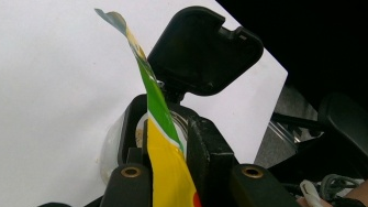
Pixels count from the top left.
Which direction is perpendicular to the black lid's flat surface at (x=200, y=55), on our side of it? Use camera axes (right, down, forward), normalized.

[-0.02, 0.81, -0.58]

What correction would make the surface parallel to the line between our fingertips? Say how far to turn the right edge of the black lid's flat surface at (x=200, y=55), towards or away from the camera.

turn it away from the camera by 5 deg

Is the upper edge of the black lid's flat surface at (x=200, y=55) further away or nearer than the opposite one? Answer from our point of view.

nearer

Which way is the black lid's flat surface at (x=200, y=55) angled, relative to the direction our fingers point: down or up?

down

